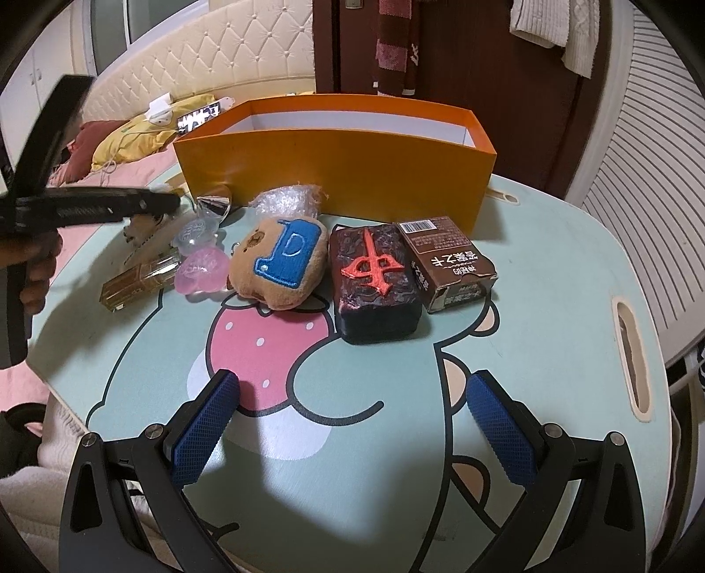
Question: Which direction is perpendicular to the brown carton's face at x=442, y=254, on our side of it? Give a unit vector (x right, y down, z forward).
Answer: x=-0.01, y=-0.64, z=-0.76

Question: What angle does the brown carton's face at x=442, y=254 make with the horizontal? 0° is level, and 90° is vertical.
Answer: 0°

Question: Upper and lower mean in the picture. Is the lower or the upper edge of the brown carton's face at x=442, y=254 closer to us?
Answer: lower

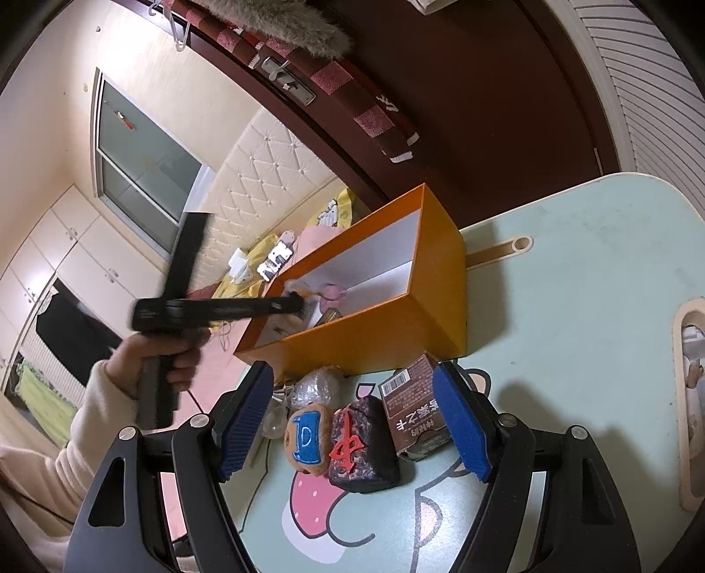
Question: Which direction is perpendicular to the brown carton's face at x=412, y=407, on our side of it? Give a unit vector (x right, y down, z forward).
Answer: x=-0.66, y=-0.63, z=-0.41

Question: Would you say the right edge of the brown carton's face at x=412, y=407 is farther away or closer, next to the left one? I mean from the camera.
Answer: closer

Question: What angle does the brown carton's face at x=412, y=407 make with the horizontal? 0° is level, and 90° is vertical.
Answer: 2°

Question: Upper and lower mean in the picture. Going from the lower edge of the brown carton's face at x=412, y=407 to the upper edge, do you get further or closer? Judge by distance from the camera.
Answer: further

